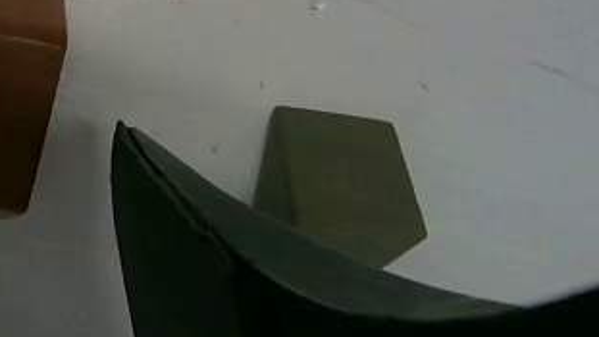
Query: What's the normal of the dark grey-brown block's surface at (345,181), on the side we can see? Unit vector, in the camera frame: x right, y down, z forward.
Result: x=0.43, y=-0.51, z=-0.75
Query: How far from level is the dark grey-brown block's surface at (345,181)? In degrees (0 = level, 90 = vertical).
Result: 45°
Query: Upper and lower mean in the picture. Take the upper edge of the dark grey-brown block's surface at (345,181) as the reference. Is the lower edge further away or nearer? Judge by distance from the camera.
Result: nearer
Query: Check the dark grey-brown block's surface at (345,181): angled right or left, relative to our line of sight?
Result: right
